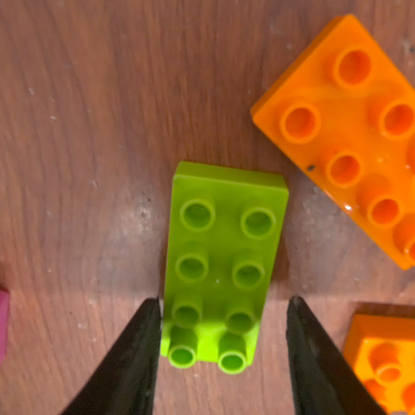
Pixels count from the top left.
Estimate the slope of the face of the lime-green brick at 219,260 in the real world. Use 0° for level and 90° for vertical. 3°.
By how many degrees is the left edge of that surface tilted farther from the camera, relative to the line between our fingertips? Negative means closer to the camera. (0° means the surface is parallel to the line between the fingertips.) -1
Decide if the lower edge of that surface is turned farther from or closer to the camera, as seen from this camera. Farther.
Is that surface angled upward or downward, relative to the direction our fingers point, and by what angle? 10° up.
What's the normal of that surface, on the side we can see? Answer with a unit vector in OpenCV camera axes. (-0.05, 0.44, -0.89)
